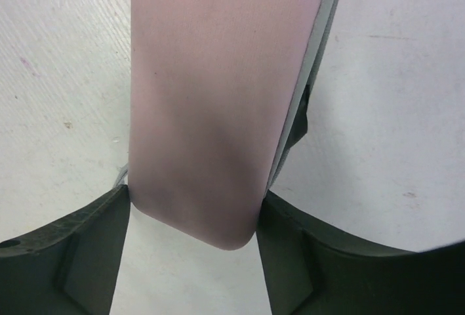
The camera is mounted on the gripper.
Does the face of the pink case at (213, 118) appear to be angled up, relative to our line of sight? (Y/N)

N

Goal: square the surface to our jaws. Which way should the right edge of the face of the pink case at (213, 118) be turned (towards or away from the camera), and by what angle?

Turn it away from the camera by 18 degrees.

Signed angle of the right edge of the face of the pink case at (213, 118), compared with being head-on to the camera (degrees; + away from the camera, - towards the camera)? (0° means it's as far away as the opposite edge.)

-15

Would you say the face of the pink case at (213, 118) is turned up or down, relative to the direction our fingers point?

Up.

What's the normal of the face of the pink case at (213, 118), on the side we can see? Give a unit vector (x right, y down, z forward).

(-0.19, 0.36, -0.91)

